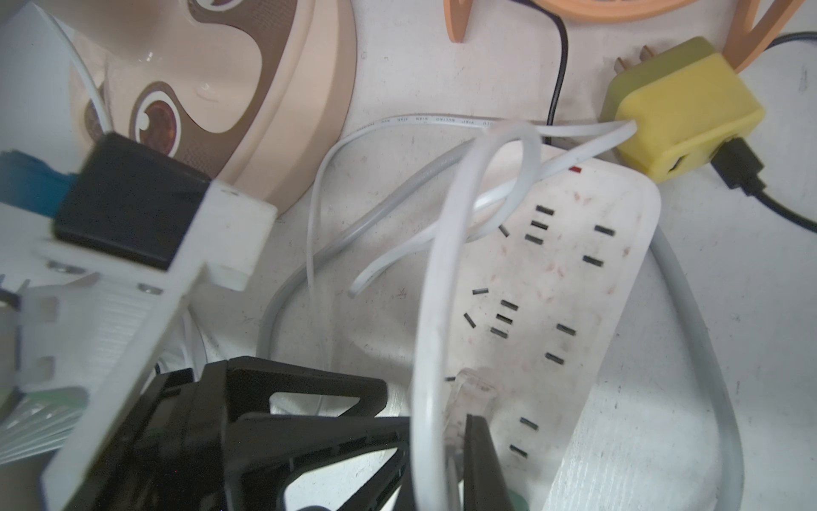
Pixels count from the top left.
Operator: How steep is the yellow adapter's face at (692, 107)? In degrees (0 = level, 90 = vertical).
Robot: 4 degrees.
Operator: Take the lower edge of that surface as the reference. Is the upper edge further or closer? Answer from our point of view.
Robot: Further.
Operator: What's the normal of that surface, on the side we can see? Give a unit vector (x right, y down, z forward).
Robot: [-0.26, -0.13, -0.96]
